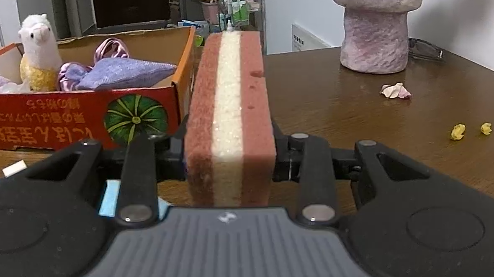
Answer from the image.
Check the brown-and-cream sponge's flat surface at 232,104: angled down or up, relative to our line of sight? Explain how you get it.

Normal (right, down, forward): [0.01, -0.72, -0.69]
Result: up

